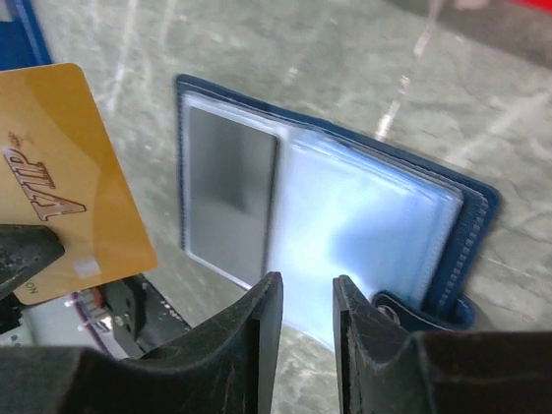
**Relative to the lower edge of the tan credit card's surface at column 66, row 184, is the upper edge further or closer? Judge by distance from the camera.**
closer

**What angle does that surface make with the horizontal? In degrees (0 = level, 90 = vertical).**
62°

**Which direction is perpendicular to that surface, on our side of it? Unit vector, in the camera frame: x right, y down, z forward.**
[0.30, 0.43, -0.85]

